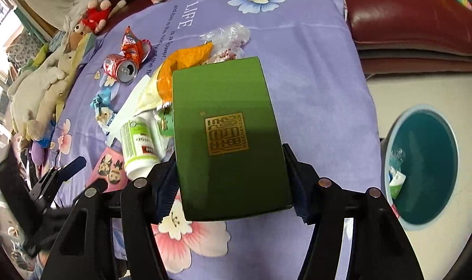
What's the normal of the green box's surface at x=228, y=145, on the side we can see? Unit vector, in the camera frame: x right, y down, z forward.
[-0.05, -0.22, -0.97]
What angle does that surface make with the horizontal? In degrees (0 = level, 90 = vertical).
14 degrees
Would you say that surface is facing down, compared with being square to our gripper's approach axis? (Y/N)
N
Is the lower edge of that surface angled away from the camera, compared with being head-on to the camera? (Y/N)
N
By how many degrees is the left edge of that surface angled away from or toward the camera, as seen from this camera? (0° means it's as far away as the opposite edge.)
5 degrees away
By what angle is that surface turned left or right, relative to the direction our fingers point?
5 degrees left
